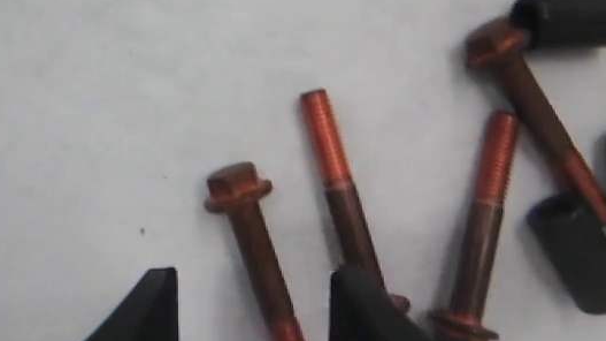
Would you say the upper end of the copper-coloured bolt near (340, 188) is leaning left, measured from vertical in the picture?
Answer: yes
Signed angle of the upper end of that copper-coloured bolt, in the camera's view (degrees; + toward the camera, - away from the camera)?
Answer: 6
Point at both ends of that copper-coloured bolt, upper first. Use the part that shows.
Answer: (312, 90) and (370, 292)
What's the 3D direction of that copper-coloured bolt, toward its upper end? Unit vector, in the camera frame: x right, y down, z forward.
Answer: x=-0.27, y=-0.96, z=-0.06
